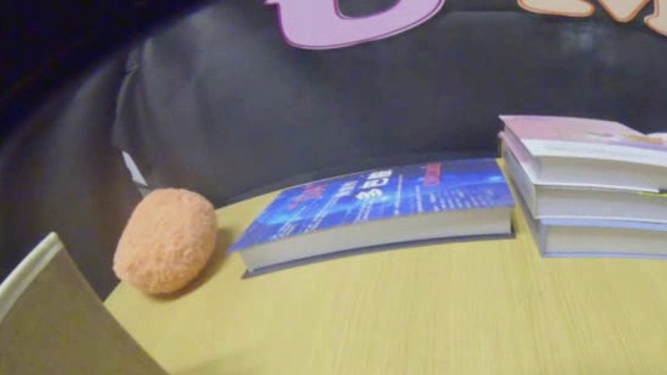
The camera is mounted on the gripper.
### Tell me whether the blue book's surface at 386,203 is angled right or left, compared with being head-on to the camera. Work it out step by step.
Normal (right, down, forward): [-0.28, -0.91, -0.30]
Result: left

